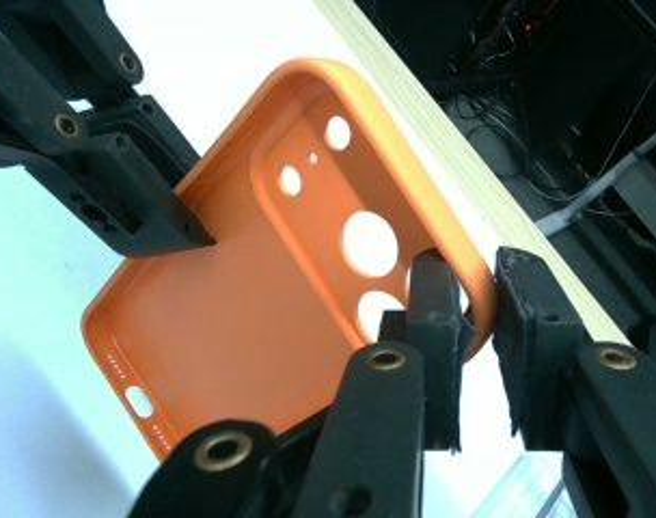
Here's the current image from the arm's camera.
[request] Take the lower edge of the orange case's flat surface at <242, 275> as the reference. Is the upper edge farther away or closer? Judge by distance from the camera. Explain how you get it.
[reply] Normal (right, down, forward): x=-0.52, y=0.30, z=-0.80
Result: Closer.
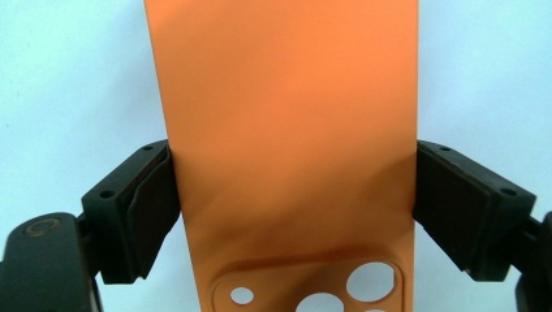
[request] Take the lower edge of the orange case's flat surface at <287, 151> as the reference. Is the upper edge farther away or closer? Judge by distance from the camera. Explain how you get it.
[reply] Normal (right, down, forward): x=0.03, y=0.24, z=-0.97
Result: Closer.
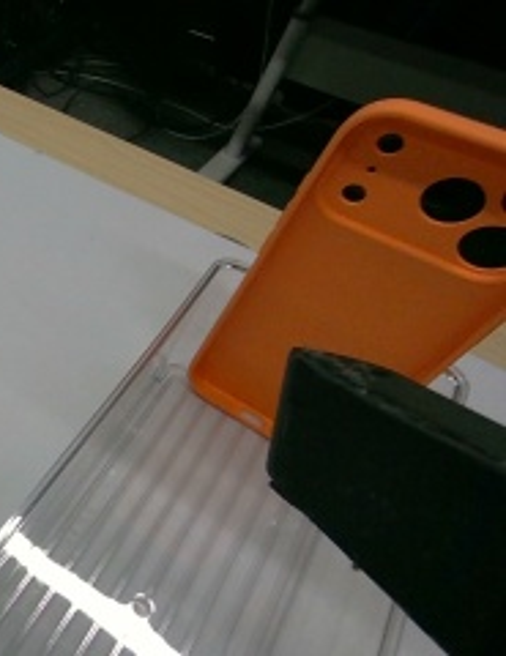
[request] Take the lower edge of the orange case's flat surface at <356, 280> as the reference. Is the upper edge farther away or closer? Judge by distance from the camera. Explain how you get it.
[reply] Normal (right, down, forward): x=-0.29, y=0.51, z=-0.81
Result: Closer.
